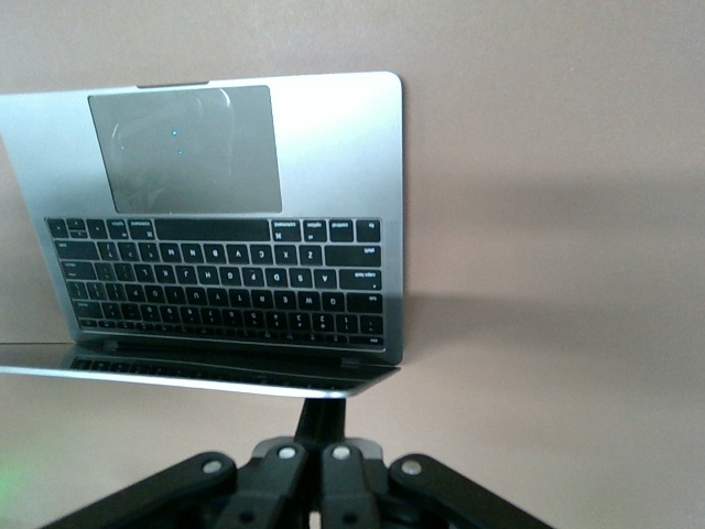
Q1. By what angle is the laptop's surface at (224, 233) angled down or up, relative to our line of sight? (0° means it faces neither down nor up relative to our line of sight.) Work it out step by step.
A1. Normal (right, down, forward): x=-0.19, y=0.37, z=-0.91
Result: 20° down

